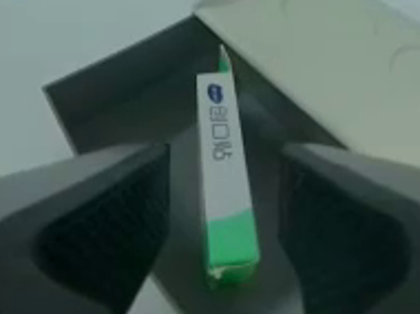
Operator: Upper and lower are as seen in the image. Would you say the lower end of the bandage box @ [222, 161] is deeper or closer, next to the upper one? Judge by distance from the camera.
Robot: closer
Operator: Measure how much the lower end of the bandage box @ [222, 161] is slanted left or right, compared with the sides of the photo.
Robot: 6° right
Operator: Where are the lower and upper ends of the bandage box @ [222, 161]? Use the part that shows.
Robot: [234, 282] and [212, 50]
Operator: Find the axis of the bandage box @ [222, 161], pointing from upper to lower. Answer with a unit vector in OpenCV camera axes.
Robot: (0.07, 0.91, -0.41)
